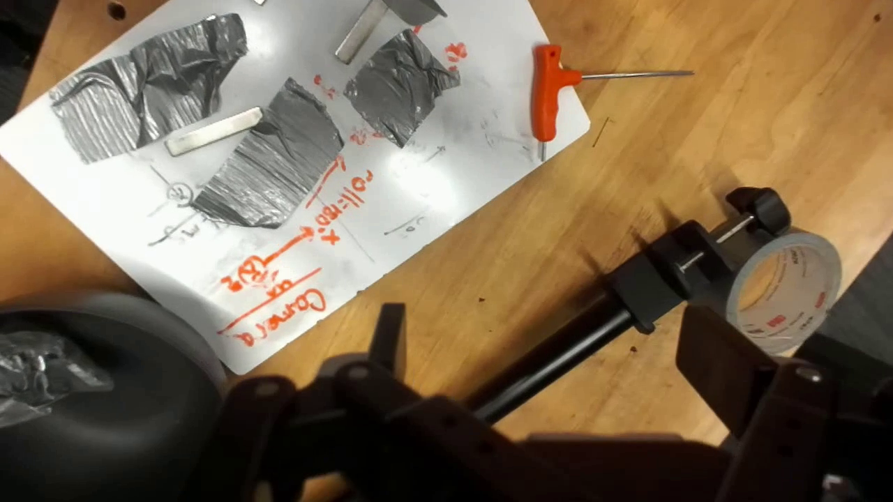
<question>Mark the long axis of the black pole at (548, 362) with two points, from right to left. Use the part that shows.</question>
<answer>(624, 306) and (474, 417)</answer>
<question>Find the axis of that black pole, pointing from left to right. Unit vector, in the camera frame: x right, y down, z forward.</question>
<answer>x=0.80, y=-0.61, z=-0.04</answer>
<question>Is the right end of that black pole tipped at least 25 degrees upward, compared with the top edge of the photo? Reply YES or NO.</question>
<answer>YES</answer>
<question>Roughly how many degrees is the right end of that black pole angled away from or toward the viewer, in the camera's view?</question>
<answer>toward the viewer by 1 degree</answer>
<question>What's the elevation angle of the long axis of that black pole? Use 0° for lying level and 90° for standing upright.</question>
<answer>0 degrees</answer>
